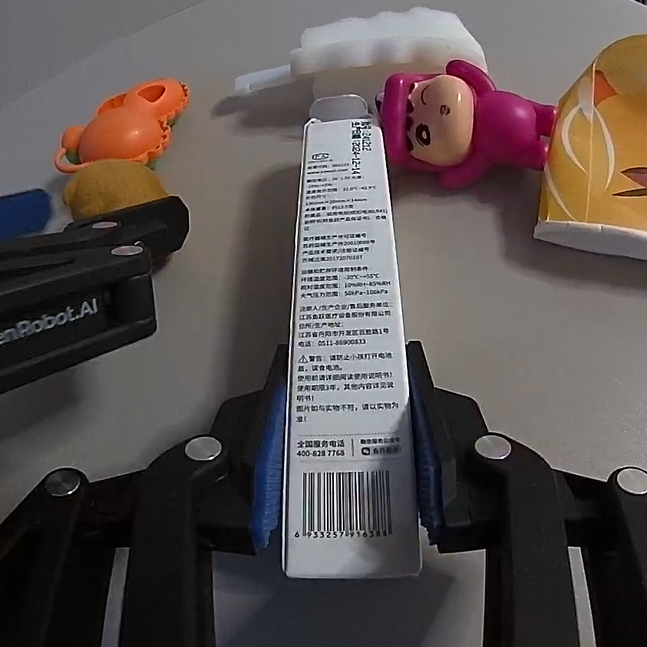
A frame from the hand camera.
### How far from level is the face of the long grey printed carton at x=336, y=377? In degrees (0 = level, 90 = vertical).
1°.

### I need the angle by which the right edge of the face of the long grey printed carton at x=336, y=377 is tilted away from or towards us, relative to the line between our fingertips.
5° towards.

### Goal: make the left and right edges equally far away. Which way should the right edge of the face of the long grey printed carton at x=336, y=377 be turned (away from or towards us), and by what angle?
Turn it 7° away from us.

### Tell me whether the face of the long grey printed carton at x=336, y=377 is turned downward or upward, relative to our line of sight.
Up.

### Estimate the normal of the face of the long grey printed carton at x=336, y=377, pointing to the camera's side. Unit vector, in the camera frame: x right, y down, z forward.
[-0.13, -0.50, -0.86]

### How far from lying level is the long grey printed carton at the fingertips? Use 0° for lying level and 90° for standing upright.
0°.

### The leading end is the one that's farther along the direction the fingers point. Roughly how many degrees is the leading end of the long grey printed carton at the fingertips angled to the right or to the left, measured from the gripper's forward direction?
2° left.

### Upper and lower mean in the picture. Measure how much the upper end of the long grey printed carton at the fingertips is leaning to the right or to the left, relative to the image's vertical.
2° left.

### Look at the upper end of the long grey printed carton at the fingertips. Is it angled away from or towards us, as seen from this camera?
Away.

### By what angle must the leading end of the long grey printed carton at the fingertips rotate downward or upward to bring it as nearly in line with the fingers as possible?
Turn it 35° down.

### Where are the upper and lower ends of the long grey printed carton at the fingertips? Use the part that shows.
x=339, y=97 and x=355, y=580

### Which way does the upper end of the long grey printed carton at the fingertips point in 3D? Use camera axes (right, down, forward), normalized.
[0.00, -0.86, 0.50]

